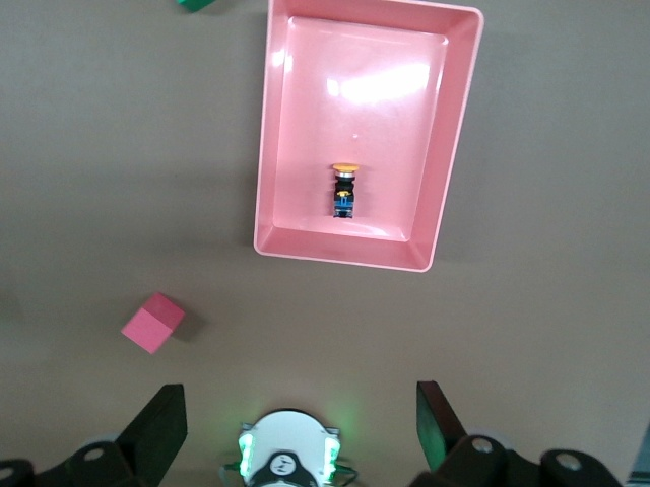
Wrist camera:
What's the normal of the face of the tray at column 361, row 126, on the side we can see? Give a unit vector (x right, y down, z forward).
[-0.02, 0.32, -0.95]
